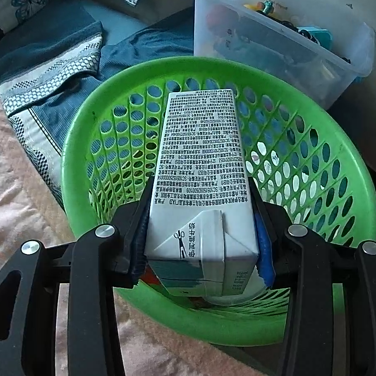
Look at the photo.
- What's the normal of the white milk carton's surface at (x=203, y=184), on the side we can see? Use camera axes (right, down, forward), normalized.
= [-0.12, -0.58, -0.80]
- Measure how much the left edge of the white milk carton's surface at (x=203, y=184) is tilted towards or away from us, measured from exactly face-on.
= away by 5 deg
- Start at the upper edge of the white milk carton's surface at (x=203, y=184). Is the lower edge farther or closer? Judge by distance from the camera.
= closer
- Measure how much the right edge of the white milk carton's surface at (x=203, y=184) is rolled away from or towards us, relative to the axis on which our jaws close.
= towards by 6 deg
